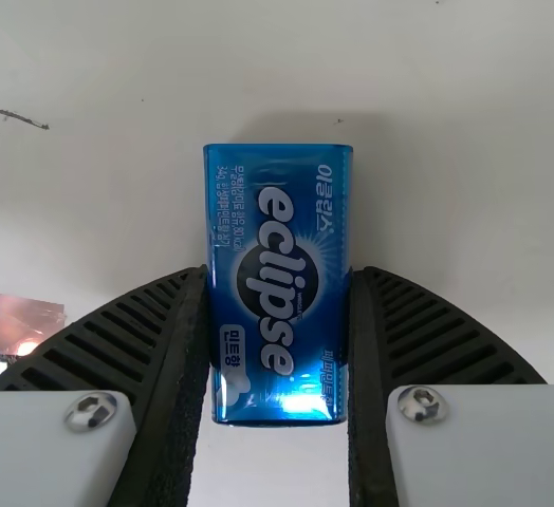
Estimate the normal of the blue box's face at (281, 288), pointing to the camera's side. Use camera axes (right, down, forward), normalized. [-0.08, 0.13, -0.99]
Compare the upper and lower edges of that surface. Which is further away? Lower.
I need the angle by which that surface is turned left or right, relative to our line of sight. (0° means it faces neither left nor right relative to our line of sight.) 4° left.
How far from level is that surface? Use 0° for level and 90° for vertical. 2°.
